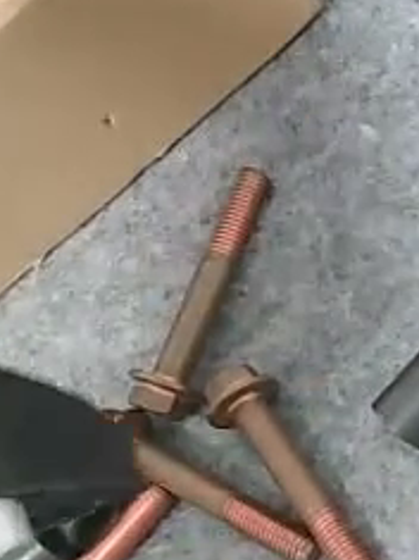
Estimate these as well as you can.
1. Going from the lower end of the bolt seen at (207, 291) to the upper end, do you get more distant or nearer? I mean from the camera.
more distant
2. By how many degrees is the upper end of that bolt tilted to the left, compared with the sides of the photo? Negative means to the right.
-23
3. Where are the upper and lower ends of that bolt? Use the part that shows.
(258, 170) and (154, 413)
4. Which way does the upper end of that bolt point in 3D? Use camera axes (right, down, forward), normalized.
(0.38, -0.90, 0.22)
